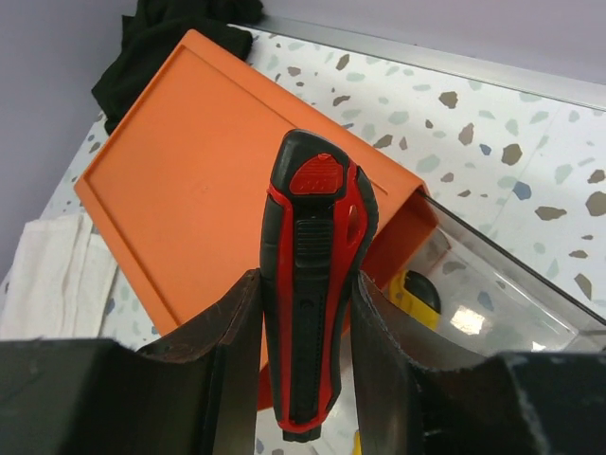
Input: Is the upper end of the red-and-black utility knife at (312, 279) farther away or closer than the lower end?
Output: Closer.
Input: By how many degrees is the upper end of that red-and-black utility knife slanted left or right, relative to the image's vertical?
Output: 4 degrees right.
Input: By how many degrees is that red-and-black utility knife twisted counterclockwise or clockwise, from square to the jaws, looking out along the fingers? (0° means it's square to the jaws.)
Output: 3 degrees clockwise.
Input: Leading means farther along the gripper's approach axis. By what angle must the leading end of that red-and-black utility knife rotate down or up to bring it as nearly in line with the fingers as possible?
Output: Turn it 70 degrees down.
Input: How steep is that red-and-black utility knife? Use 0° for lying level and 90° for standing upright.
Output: 40 degrees.
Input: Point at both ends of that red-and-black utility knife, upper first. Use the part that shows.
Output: (323, 131) and (301, 441)
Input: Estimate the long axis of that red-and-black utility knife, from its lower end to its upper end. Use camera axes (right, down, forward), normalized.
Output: (0.04, -0.87, -0.49)
